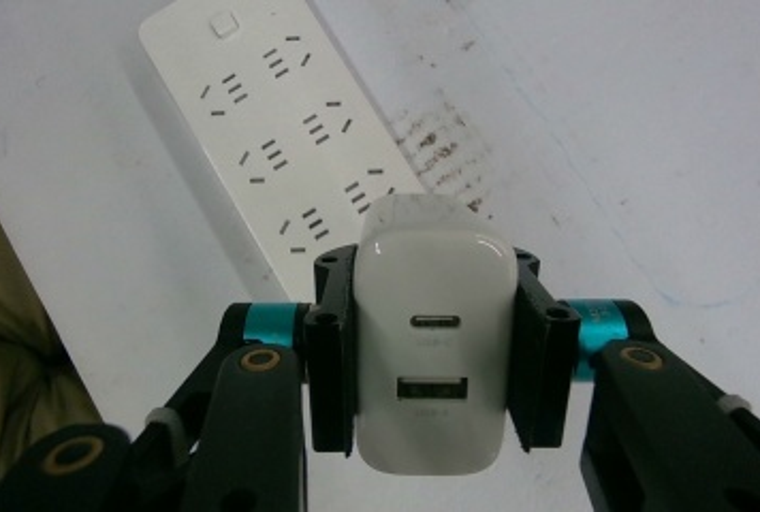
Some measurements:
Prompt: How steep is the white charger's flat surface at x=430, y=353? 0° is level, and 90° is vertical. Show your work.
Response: Normal (right, down, forward): [0.01, 0.25, -0.97]
Up: [-0.03, -0.08, -1.00]
Result: 19 deg

